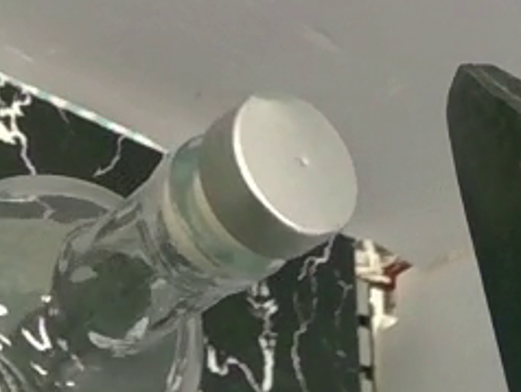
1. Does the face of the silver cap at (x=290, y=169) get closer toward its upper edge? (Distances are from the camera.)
No.
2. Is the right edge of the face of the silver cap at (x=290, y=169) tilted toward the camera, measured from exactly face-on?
No.
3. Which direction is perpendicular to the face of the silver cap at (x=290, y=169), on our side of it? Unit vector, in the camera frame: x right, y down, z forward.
[0.63, -0.36, -0.69]
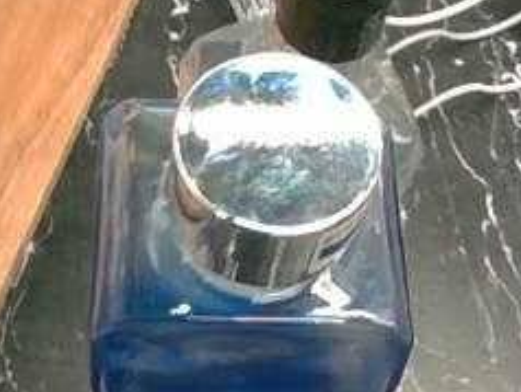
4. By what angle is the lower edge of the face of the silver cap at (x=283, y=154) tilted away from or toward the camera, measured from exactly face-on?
26° toward the camera.
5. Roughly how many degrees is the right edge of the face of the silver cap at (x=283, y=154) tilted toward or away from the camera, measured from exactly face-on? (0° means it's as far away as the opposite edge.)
1° away from the camera.
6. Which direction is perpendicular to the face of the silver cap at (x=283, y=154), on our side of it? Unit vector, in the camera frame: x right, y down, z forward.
[0.00, -0.39, -0.92]
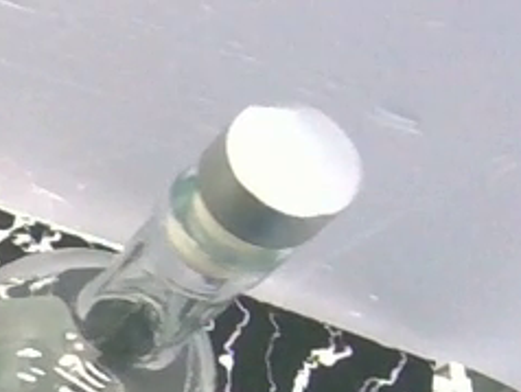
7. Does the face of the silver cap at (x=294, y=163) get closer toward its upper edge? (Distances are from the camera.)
No.
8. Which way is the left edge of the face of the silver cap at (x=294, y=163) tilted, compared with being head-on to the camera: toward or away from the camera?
Toward the camera.
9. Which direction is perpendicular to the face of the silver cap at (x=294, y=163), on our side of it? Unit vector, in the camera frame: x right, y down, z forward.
[0.47, -0.54, -0.70]
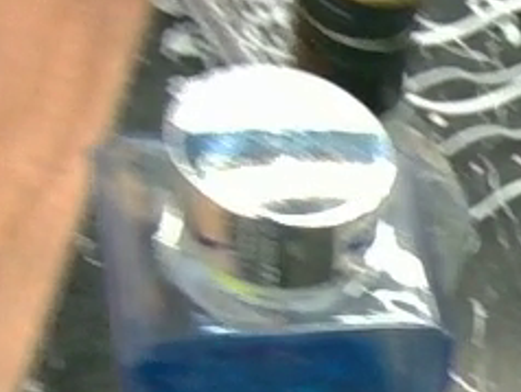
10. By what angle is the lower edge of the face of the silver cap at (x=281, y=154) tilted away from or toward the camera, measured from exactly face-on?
33° toward the camera.
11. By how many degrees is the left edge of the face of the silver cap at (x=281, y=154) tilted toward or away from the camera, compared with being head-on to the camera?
6° away from the camera.
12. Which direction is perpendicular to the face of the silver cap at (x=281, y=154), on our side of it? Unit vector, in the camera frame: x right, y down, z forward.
[-0.11, -0.51, -0.85]
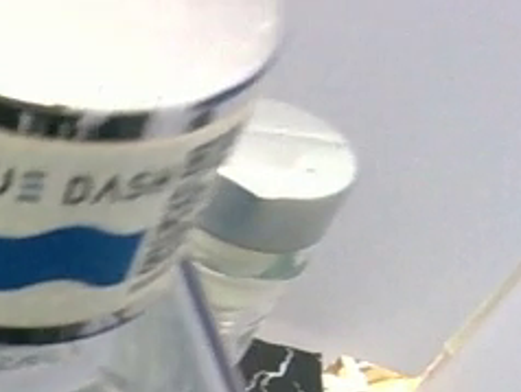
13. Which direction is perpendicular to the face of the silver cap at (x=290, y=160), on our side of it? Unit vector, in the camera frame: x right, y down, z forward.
[0.43, -0.70, -0.57]
